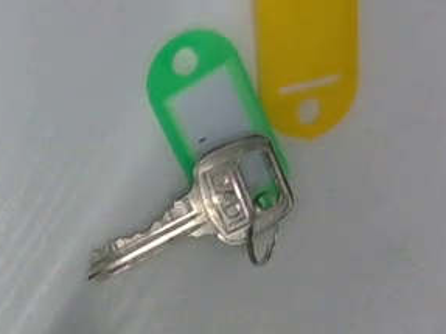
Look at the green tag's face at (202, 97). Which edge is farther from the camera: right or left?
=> right
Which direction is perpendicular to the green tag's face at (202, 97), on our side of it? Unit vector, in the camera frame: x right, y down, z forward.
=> [0.26, 0.00, -0.96]
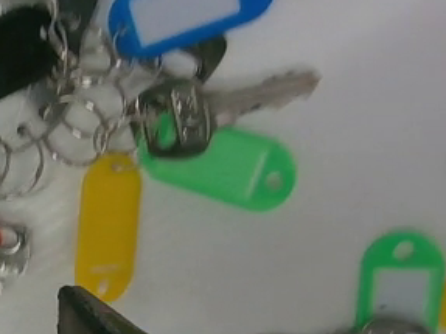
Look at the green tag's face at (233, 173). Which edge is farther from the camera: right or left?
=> right
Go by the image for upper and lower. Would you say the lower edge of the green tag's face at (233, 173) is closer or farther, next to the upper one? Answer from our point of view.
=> farther
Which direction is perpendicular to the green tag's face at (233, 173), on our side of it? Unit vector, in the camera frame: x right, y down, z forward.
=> [0.28, 0.12, -0.95]
